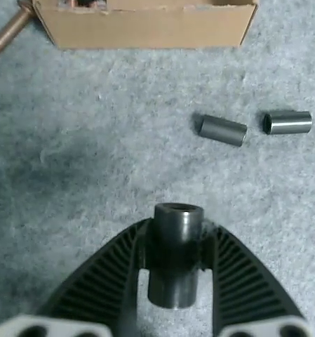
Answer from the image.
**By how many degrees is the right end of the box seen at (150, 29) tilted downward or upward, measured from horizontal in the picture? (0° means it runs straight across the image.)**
0°

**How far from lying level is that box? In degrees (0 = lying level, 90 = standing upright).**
1°

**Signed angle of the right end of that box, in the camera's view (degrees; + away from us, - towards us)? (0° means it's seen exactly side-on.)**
3

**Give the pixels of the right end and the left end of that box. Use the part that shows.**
(255, 30) and (37, 29)

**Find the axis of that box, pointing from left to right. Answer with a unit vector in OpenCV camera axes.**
[1.00, -0.06, 0.05]

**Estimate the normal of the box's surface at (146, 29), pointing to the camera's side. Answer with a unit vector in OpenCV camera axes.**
[0.07, 0.98, -0.18]

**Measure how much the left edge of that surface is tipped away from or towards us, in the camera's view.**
4° towards us

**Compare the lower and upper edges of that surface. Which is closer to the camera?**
the upper edge

